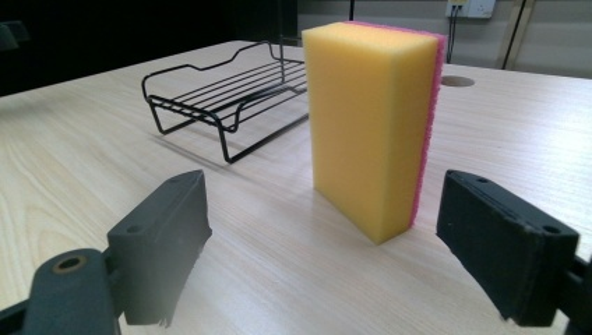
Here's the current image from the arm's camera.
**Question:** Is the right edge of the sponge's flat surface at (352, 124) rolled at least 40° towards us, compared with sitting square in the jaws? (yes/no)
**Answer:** Yes.

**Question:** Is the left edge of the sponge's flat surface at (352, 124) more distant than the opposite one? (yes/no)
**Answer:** Yes.

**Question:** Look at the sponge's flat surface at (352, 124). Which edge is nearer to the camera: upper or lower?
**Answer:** Upper.

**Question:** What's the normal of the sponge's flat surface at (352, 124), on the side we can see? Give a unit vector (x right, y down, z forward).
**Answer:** (-0.86, 0.34, -0.38)

